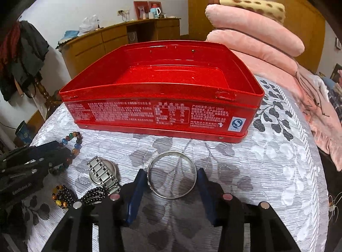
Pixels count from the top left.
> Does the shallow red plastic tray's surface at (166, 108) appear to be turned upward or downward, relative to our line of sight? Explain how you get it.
Normal (right, down, forward): x=-0.15, y=0.72, z=-0.68
Result: Down.
